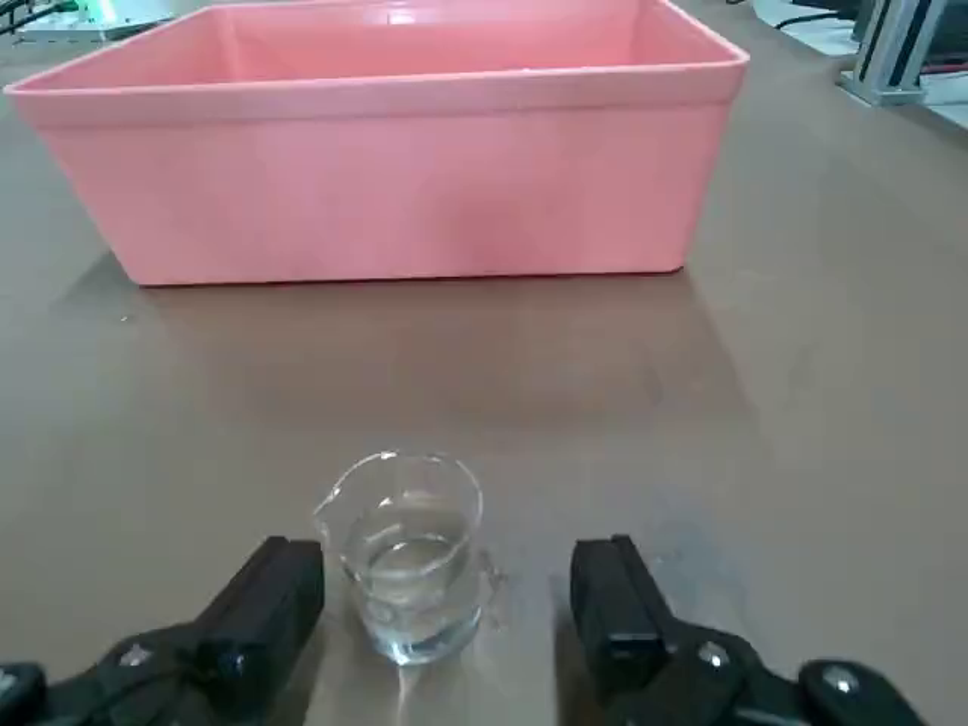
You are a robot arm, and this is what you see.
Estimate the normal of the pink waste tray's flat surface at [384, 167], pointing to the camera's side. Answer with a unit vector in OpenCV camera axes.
(-0.02, 0.70, -0.71)
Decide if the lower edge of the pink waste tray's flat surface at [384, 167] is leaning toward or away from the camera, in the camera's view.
Away
